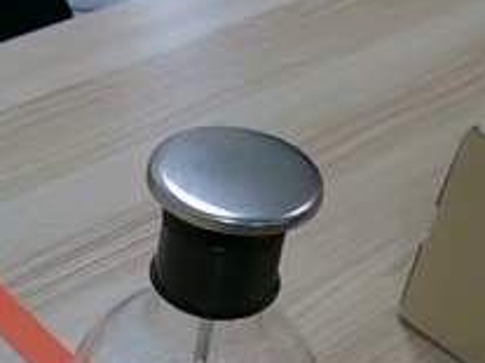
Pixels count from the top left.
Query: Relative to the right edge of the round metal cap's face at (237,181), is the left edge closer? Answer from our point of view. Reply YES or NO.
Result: YES
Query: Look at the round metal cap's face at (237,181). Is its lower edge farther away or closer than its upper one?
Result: closer
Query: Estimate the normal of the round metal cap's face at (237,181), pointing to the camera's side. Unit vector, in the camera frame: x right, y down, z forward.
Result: x=0.16, y=-0.81, z=-0.56
